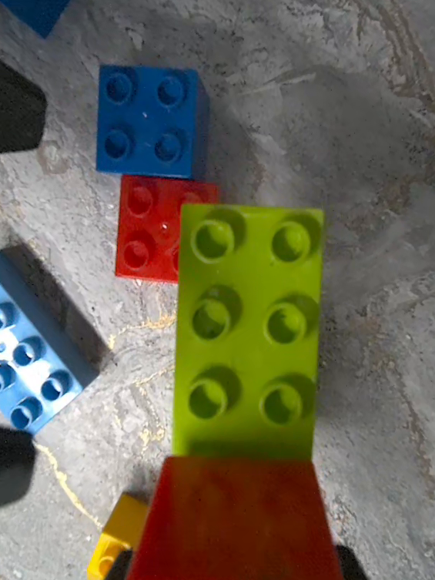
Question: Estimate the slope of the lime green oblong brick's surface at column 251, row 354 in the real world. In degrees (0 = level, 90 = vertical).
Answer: 6 degrees

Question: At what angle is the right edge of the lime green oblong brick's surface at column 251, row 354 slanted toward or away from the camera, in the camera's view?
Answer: 2 degrees toward the camera

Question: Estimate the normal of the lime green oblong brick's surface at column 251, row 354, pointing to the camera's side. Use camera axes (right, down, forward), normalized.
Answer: (-0.09, 0.02, -1.00)

